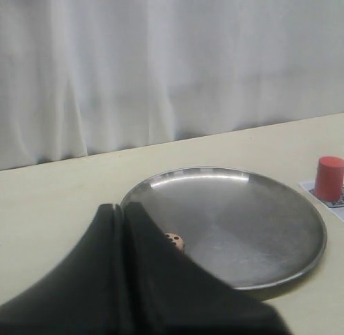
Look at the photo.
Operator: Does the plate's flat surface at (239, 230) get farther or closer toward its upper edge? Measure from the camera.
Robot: Farther.
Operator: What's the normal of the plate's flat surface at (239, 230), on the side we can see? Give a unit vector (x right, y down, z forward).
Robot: (-0.02, -0.88, -0.47)
